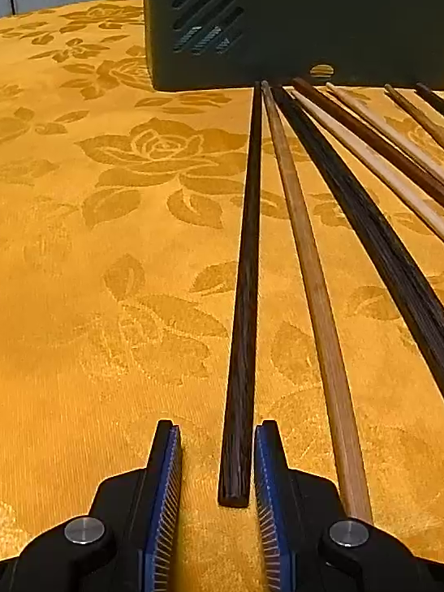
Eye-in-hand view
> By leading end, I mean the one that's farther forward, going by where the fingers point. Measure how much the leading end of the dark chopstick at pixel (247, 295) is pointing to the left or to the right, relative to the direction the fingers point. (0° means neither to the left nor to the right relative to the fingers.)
to the right by 6°
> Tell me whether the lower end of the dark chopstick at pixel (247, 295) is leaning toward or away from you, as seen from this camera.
toward me
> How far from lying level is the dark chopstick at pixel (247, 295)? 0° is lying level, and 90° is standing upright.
0°
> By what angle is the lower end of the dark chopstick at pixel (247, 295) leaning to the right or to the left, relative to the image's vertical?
to the left by 3°
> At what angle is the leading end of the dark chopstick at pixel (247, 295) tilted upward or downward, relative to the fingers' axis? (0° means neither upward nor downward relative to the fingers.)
upward by 34°
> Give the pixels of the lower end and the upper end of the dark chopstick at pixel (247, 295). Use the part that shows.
(232, 507) and (257, 84)
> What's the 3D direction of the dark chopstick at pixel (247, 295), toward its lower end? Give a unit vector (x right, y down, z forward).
x=-0.08, y=0.73, z=-0.68
